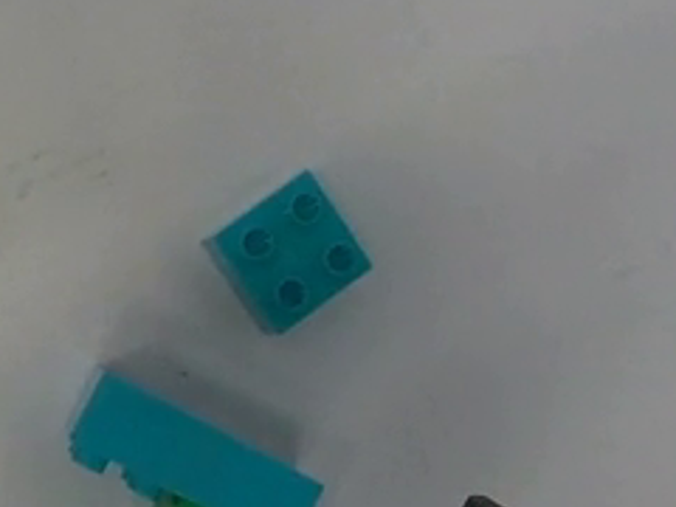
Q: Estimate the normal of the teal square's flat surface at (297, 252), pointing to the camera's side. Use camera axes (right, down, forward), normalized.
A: x=0.28, y=-0.06, z=-0.96
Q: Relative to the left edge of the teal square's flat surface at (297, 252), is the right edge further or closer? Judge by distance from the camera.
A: Further.
